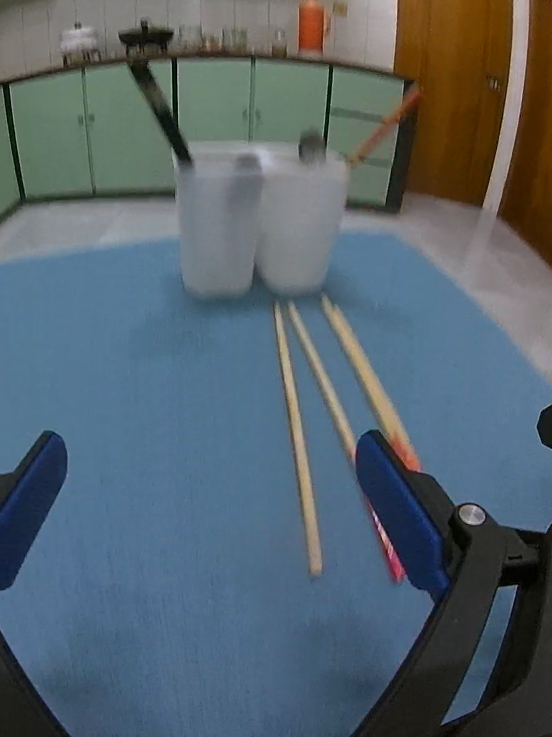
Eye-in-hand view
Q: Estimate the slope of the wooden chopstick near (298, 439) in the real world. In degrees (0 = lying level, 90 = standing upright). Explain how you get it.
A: Ends: upper (274, 302); lower (316, 576)
Axis, lower to upper (right, down, forward): (-0.11, -0.71, 0.70)
Up: (0.11, -0.70, -0.70)
Result: 0°
